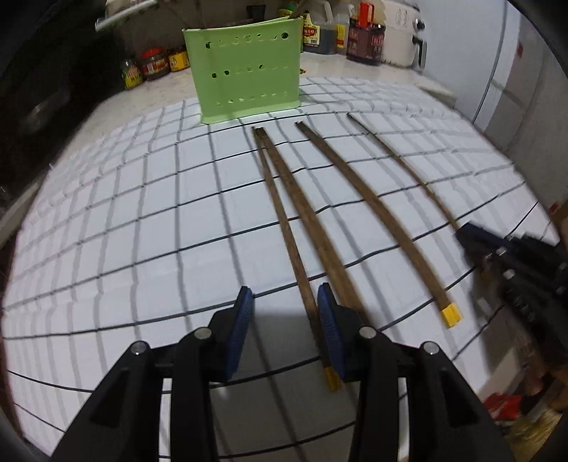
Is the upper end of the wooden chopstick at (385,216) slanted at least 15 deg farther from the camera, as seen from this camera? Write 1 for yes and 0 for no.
1
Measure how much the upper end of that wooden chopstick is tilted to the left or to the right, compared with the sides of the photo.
Left by 38 deg
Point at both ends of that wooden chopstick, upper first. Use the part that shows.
(297,121) and (455,324)
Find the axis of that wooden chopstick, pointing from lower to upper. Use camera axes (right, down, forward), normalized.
[-0.40, -0.76, 0.51]
